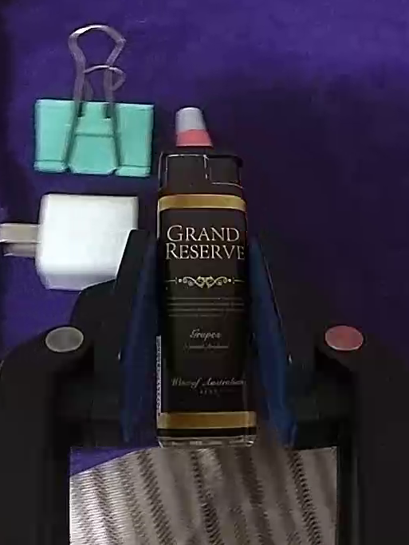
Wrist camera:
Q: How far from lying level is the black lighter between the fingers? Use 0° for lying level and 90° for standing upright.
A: 4 degrees
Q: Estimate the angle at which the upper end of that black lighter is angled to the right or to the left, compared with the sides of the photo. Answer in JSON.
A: {"direction": "none", "degrees": 0}
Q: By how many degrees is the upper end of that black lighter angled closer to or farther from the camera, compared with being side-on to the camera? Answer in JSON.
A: {"direction": "farther", "degrees": 11}
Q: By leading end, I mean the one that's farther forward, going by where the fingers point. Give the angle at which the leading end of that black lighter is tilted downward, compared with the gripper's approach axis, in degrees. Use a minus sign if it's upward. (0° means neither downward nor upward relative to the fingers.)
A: -44
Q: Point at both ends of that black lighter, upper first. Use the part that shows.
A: (x=202, y=147) and (x=204, y=445)
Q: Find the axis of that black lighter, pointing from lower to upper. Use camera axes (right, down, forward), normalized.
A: x=-0.01, y=-0.98, z=0.22
